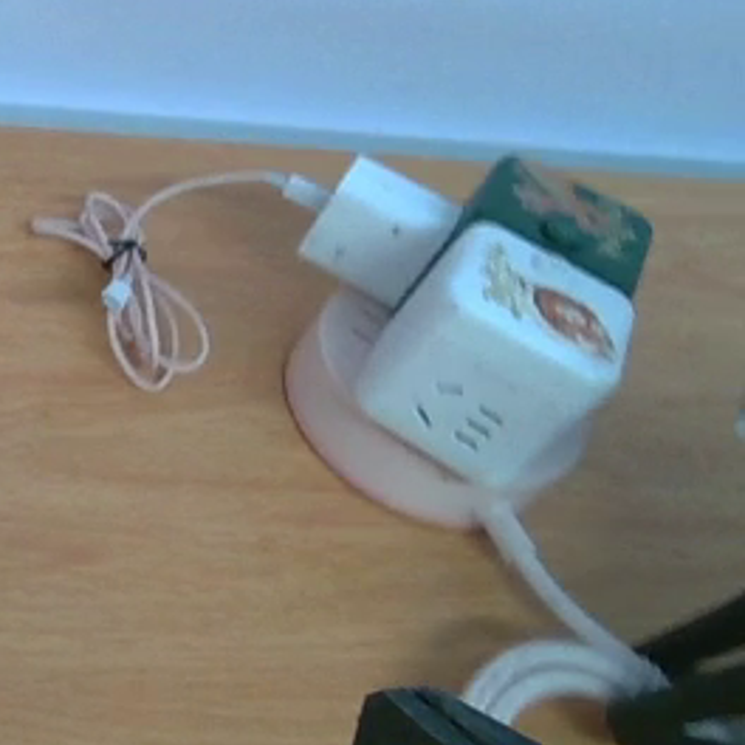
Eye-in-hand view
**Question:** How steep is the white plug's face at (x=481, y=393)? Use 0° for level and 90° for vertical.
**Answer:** 89 deg

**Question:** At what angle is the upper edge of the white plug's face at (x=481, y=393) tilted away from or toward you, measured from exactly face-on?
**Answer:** toward by 39 deg

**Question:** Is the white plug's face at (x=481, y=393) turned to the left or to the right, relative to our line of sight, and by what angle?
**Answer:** left by 11 deg

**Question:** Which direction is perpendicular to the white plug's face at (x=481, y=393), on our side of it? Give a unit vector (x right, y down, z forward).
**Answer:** [-0.21, 0.61, -0.76]

